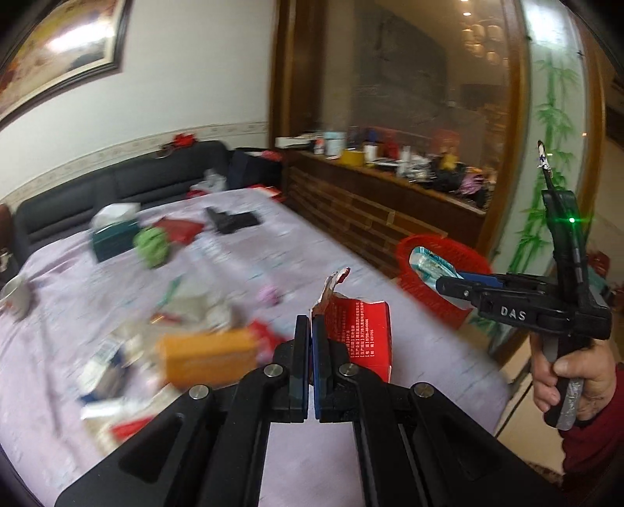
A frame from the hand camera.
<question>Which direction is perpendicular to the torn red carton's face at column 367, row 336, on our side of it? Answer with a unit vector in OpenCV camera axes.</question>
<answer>[-0.17, -0.71, -0.68]</answer>
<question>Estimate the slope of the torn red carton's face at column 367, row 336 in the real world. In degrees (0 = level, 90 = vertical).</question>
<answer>17°</answer>
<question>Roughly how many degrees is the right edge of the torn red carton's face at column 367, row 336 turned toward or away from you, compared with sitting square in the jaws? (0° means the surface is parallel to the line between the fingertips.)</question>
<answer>11° toward me</answer>
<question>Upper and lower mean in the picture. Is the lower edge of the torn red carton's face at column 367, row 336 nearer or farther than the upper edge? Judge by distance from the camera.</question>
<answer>nearer</answer>
